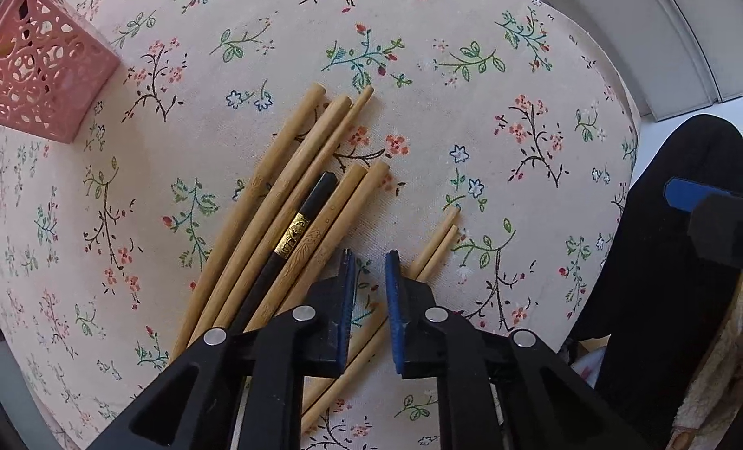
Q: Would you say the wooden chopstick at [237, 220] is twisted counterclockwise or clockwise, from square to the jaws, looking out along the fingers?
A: CW
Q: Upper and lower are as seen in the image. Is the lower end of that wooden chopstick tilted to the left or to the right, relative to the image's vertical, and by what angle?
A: left by 28 deg
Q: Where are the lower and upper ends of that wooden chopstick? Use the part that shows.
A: [174, 363] and [321, 85]
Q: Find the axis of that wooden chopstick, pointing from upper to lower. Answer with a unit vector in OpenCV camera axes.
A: x=-0.50, y=0.87, z=-0.02
